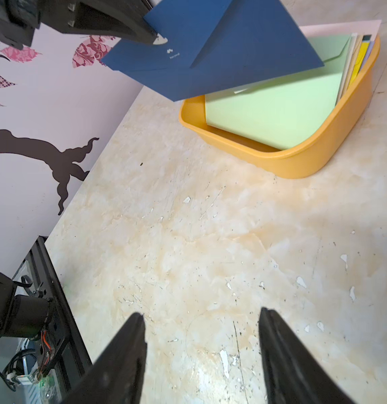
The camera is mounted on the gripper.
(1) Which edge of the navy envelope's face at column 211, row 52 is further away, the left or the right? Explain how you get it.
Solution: Normal (right, down, forward): [-0.24, 0.97, -0.03]
Result: Left.
